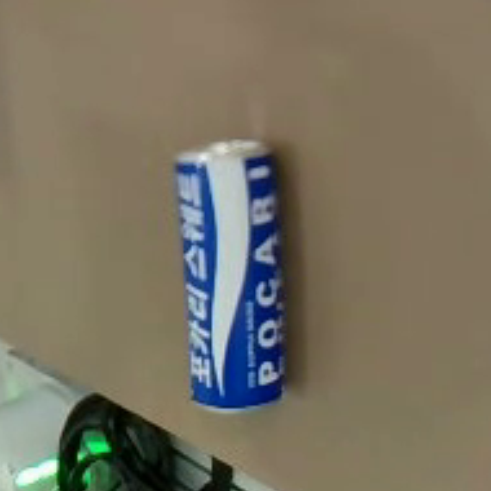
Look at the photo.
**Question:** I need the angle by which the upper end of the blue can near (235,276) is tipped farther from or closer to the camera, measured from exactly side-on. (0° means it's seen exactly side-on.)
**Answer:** 13° closer.

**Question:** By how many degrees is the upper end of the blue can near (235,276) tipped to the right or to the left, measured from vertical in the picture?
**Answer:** 3° left.

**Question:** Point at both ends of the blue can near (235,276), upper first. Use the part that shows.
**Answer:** (225,142) and (238,409)

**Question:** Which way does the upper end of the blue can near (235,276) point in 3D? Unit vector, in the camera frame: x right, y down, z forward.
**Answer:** x=-0.05, y=-0.98, z=-0.19

